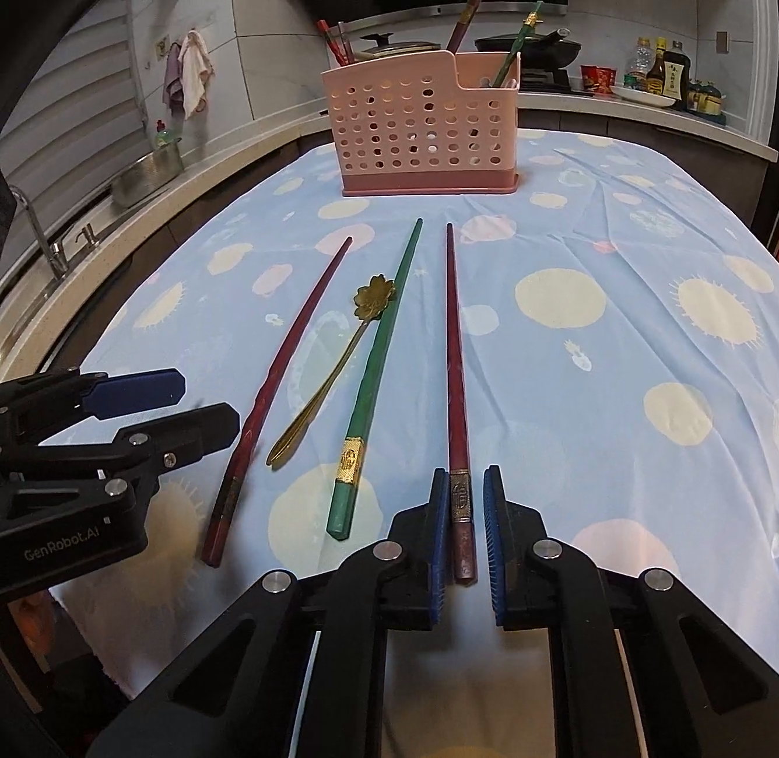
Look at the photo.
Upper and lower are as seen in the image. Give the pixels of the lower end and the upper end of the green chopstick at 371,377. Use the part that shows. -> 336,539 and 421,218
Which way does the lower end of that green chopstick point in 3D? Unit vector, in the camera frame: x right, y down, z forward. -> x=-0.17, y=0.75, z=-0.64
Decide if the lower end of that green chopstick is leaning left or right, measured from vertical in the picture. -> Left.
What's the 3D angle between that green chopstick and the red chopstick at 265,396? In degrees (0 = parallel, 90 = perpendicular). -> 1°.
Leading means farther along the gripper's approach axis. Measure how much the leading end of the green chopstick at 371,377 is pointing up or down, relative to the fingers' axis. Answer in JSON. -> {"direction": "up", "degrees": 36}
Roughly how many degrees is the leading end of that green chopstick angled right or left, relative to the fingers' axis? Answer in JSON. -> {"direction": "right", "degrees": 2}
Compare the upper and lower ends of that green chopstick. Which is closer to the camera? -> The lower end.
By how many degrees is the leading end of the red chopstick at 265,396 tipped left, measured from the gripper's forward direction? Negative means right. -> -3
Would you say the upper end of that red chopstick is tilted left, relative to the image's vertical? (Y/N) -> N
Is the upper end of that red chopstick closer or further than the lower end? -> Further.
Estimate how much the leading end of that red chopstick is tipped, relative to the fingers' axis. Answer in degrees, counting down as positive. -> -36
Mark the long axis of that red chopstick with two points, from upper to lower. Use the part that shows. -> 351,237 and 209,565
